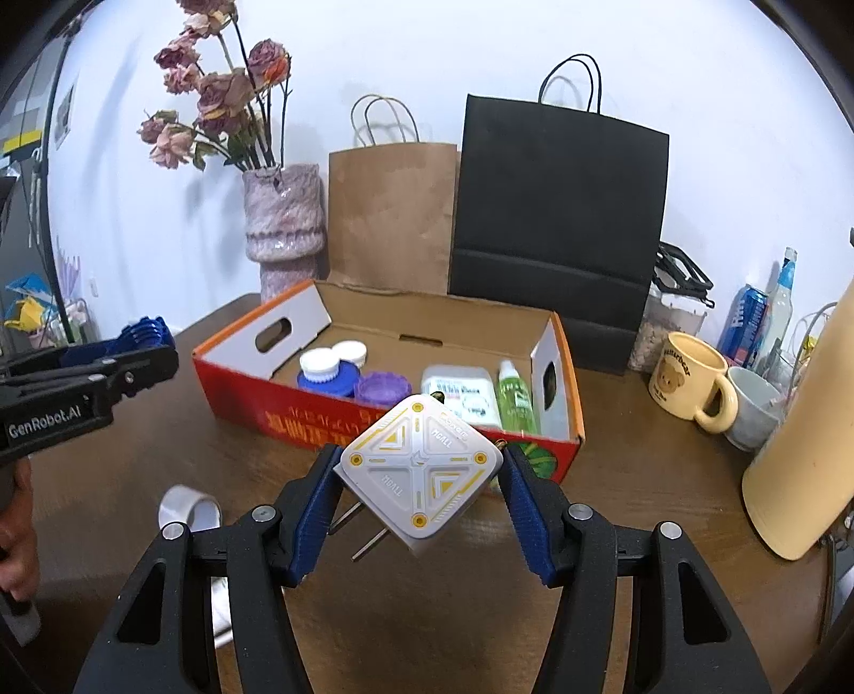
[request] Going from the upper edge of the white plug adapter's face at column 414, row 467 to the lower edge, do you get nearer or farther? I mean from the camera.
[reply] Nearer.
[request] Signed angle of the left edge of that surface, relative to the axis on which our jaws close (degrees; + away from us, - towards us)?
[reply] 0
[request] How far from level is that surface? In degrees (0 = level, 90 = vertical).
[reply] 20 deg.
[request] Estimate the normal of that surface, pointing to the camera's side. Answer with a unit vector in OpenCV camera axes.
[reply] x=0.02, y=-0.65, z=-0.76
